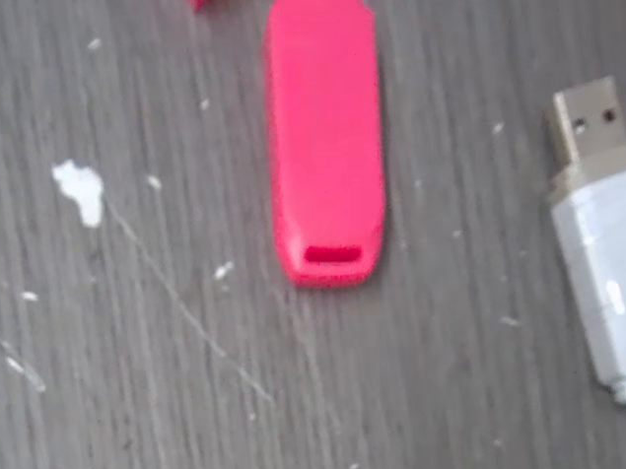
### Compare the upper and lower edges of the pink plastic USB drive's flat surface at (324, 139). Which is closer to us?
the lower edge

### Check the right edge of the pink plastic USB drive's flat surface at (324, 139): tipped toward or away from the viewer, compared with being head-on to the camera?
away from the viewer

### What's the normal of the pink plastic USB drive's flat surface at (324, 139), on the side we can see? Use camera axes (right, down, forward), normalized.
x=0.27, y=-0.39, z=-0.88

